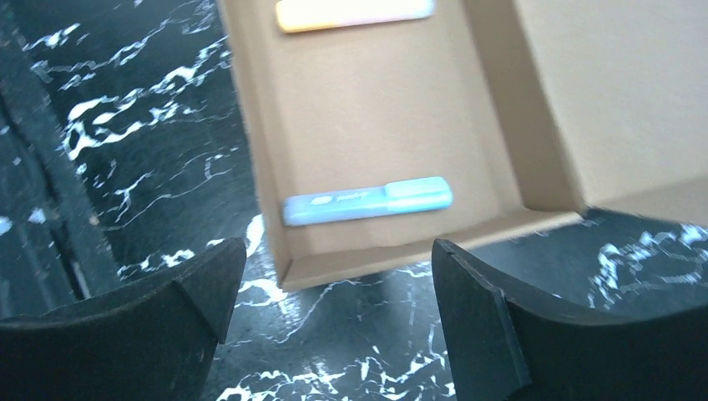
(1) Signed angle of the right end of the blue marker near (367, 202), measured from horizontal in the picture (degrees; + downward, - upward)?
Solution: -7
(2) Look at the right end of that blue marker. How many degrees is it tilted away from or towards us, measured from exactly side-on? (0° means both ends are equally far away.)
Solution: 2 degrees towards us
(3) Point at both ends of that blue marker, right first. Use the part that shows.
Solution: (452, 191) and (283, 214)
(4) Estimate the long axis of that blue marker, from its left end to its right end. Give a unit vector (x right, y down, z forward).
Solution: x=0.99, y=-0.13, z=-0.06
